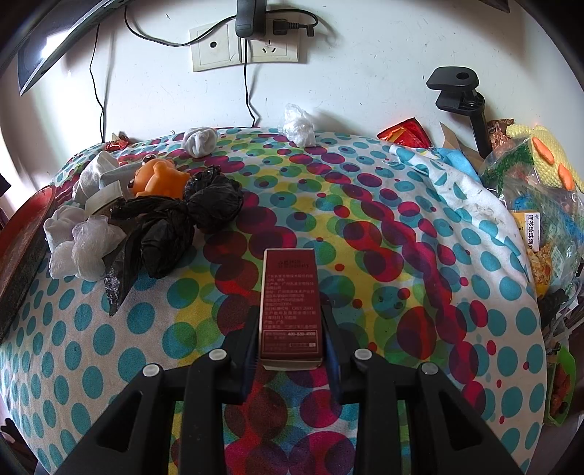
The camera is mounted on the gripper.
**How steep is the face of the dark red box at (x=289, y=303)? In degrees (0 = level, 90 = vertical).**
2°

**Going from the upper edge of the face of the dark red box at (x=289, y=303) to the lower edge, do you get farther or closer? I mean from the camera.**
closer

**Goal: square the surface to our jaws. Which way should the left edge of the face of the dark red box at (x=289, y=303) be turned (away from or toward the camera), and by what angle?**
turn it toward the camera by 2°

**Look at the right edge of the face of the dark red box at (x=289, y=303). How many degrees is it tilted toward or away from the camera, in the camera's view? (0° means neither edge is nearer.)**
toward by 2°

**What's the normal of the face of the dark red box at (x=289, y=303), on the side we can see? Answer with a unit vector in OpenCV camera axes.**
[-0.02, -0.66, -0.75]

